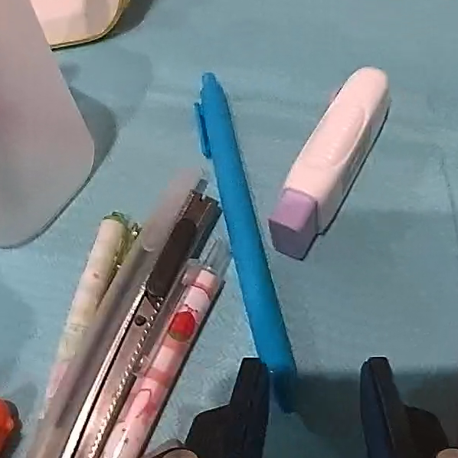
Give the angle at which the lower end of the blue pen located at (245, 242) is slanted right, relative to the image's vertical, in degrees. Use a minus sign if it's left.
15

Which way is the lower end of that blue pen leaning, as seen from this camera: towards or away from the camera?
towards

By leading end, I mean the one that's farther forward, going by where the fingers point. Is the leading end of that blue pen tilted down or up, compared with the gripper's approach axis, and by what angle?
up by 47 deg

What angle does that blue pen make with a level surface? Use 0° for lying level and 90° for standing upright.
1 deg

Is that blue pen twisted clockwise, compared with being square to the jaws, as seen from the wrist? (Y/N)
N

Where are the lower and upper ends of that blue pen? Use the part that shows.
(292, 409) and (204, 73)

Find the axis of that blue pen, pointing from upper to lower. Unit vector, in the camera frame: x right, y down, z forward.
x=0.20, y=0.83, z=-0.53

